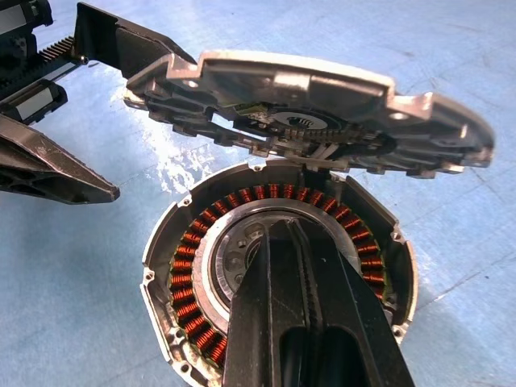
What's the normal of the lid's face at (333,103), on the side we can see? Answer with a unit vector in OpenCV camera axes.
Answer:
x=-0.24, y=0.97, z=-0.05
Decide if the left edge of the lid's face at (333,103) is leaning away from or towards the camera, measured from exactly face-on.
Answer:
away
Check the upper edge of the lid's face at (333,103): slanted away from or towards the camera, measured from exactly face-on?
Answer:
towards
